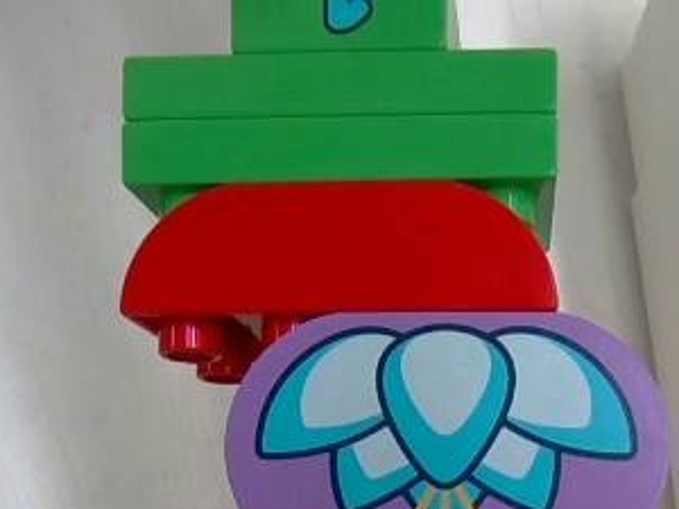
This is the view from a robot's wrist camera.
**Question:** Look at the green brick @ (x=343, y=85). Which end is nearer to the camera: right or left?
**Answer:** the right end

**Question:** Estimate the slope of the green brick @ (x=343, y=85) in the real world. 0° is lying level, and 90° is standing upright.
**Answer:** 11 degrees

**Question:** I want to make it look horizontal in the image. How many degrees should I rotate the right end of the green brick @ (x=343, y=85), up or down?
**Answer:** turn it down by 2 degrees

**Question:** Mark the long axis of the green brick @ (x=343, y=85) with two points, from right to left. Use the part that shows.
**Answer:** (x=555, y=78) and (x=120, y=94)

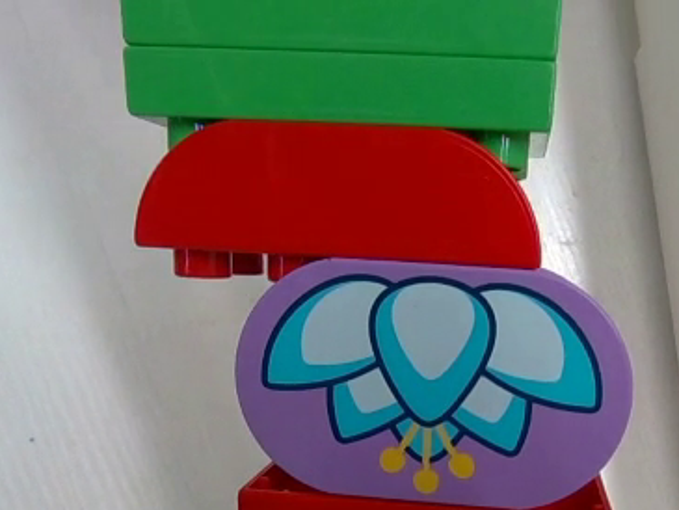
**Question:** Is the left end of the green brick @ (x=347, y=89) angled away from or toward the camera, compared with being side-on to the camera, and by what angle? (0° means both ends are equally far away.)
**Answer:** away from the camera by 13 degrees

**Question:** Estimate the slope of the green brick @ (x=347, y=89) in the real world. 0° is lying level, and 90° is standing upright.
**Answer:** 9 degrees

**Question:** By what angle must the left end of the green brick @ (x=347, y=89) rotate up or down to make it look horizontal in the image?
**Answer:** turn it down by 4 degrees

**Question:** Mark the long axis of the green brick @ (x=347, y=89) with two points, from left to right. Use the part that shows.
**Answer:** (x=124, y=76) and (x=553, y=103)

